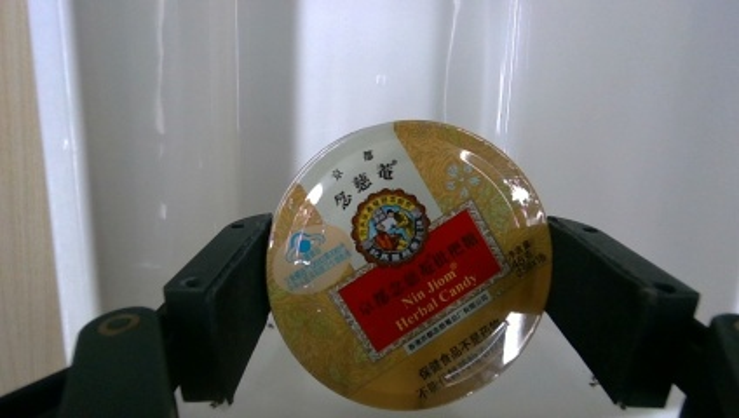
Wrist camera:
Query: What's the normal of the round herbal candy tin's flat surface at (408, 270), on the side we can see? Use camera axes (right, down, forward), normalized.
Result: [0.06, 0.05, -1.00]
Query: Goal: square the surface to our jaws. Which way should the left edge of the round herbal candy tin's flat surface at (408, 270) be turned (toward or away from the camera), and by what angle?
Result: turn it 3° away from the camera
